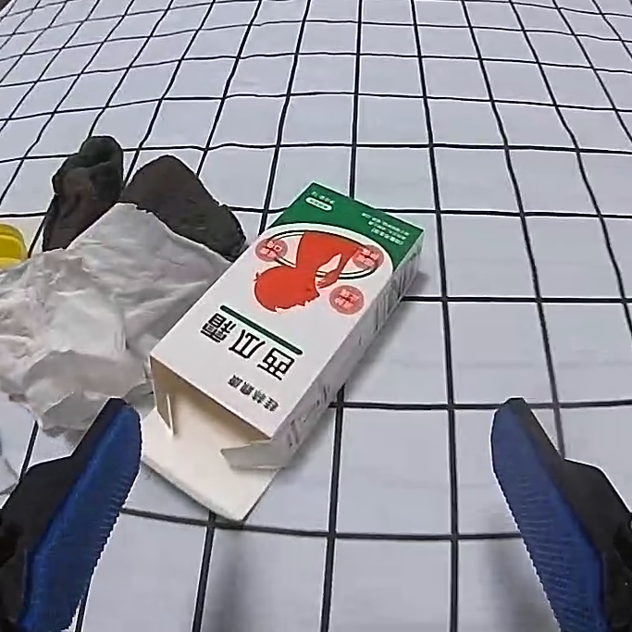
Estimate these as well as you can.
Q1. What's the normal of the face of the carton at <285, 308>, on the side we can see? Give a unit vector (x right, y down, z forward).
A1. x=0.00, y=-0.55, z=-0.84

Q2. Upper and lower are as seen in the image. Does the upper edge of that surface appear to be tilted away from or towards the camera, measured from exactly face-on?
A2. away from the camera

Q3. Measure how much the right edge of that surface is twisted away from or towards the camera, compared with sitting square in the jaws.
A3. 0 degrees

